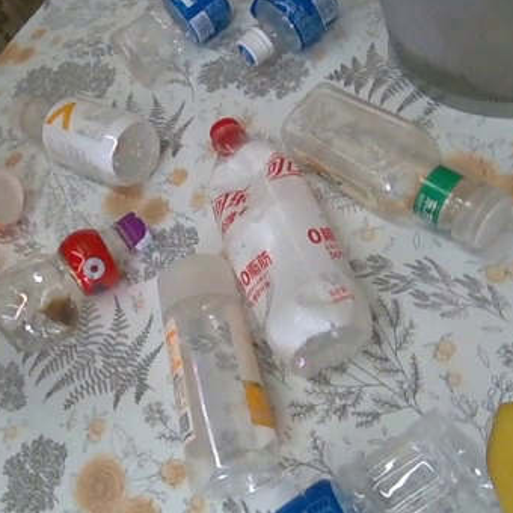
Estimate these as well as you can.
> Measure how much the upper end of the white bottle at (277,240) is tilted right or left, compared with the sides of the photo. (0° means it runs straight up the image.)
Left by 23°.
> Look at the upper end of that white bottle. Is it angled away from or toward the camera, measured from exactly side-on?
Away from the camera.
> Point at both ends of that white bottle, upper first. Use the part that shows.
(224,118) and (332,367)
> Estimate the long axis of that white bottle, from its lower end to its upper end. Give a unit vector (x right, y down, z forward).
(-0.29, -0.76, 0.59)
